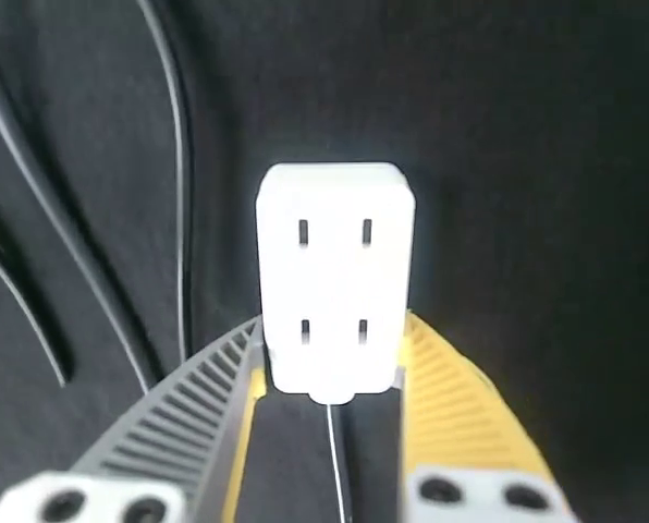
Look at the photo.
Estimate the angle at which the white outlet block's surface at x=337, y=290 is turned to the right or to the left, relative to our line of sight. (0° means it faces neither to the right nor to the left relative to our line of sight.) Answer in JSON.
{"direction": "right", "degrees": 2}
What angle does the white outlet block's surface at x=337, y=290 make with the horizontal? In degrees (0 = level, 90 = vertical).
6°
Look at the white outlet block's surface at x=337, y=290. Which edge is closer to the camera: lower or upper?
Upper
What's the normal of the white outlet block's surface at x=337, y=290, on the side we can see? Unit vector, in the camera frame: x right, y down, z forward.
(0.01, 0.45, -0.89)
